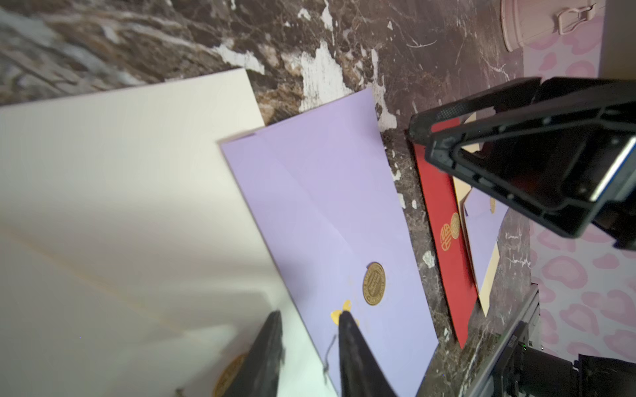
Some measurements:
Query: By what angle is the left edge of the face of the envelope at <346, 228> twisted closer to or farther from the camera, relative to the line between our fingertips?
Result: 38 degrees closer to the camera.
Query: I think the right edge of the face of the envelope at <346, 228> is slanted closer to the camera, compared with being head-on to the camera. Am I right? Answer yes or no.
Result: No.
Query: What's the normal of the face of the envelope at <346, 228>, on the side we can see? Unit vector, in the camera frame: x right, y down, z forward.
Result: [0.64, -0.01, -0.77]
